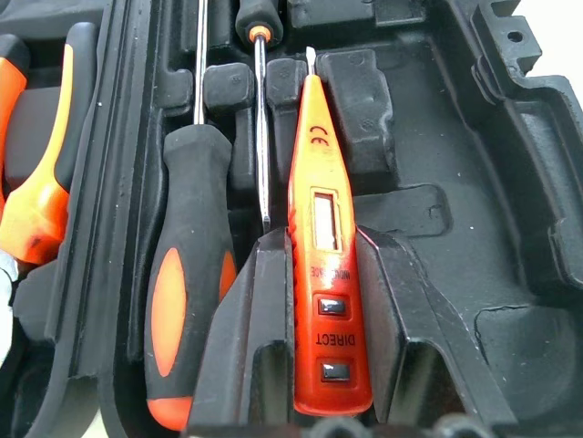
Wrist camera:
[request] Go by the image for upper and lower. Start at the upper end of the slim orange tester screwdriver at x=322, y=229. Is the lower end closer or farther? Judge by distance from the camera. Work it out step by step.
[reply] Ends: lower x=334, y=415; upper x=310, y=47
Axis, upper to lower (right, down, forward): (0.02, 0.87, -0.50)
Result: closer
